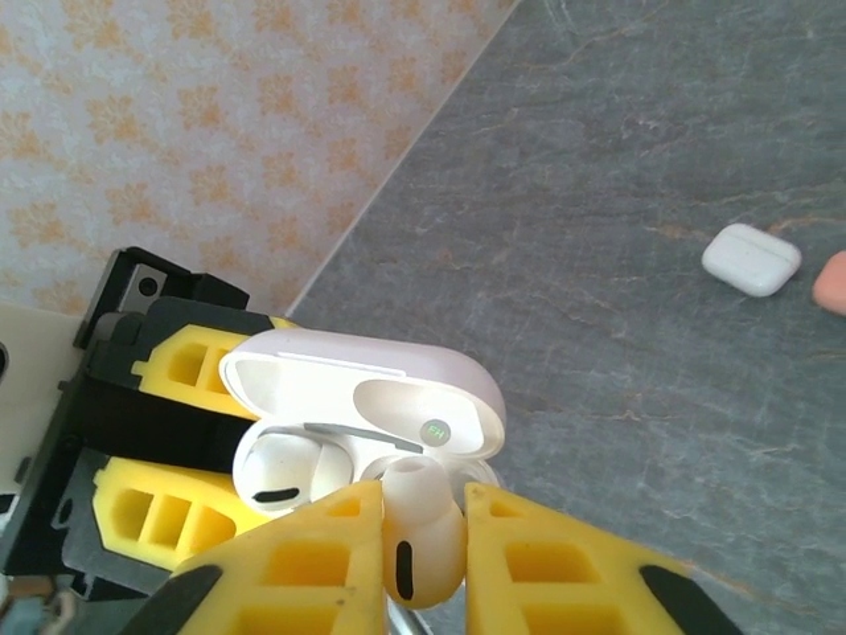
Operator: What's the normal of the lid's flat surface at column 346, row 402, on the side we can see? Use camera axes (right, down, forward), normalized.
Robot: (-0.30, 0.59, -0.75)
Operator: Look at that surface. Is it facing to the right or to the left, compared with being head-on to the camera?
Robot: Left
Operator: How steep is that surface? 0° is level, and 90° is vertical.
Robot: 61°
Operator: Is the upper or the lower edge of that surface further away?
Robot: Lower
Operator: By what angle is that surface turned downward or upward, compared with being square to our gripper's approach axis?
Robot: Down by 11°
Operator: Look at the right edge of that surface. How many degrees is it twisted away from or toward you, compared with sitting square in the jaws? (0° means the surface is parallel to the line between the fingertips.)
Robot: Toward by 17°
